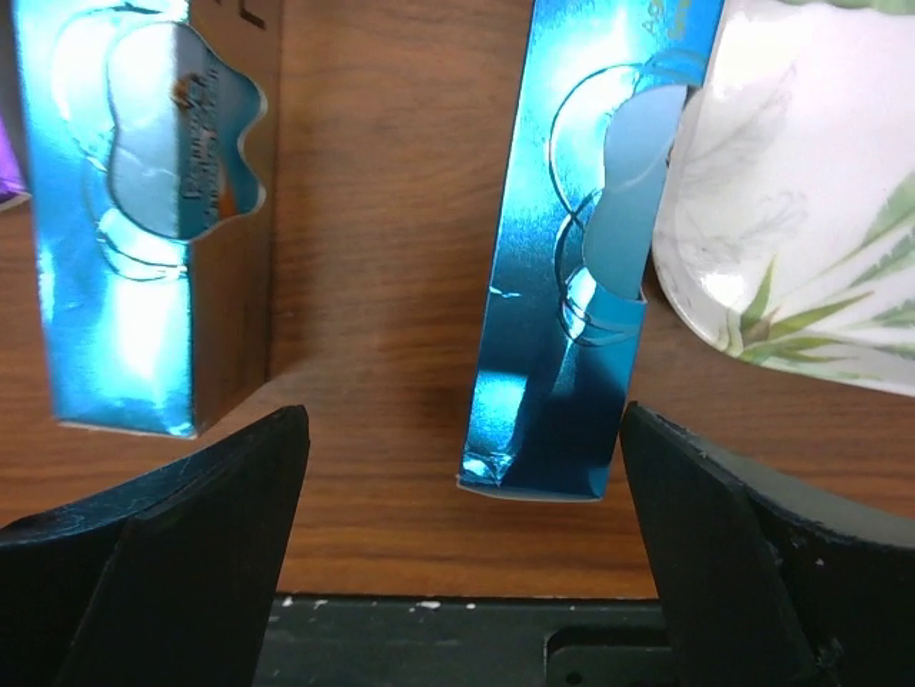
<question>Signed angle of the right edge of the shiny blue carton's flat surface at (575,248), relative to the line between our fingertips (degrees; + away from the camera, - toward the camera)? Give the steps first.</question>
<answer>Normal (right, down, forward): (-0.08, 0.25, -0.96)
Line between the fingertips: (1.00, 0.00, -0.02)
Result: -3</answer>
